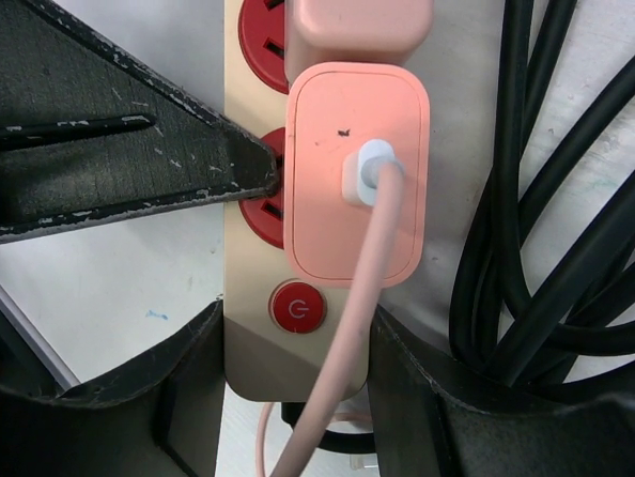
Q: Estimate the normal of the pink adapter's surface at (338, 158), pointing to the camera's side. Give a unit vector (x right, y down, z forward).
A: x=0.06, y=0.15, z=-0.99
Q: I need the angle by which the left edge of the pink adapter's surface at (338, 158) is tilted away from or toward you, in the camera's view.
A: Toward by 6 degrees.
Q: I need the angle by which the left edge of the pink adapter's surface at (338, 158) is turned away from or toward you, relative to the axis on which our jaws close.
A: Toward by 2 degrees.
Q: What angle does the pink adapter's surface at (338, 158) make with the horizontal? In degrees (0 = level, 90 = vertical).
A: 32 degrees.
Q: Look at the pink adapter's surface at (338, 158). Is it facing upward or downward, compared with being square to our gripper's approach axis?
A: Up.
